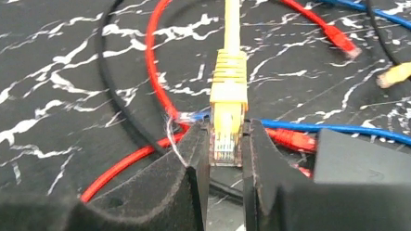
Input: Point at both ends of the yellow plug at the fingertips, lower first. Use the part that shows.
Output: (224, 166) and (231, 50)
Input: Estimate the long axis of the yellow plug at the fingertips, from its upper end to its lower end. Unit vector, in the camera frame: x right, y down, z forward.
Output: x=-0.08, y=0.93, z=-0.37
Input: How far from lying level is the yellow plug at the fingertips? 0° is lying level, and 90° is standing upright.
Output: 6 degrees
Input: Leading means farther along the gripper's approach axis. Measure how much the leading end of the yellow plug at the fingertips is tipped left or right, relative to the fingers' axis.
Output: right by 3 degrees
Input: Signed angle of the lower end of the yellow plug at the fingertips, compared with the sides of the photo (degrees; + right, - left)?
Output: -4
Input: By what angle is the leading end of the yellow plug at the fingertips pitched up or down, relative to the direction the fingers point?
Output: up by 13 degrees
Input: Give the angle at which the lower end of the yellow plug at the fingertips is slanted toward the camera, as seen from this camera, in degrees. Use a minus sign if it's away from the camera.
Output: 24
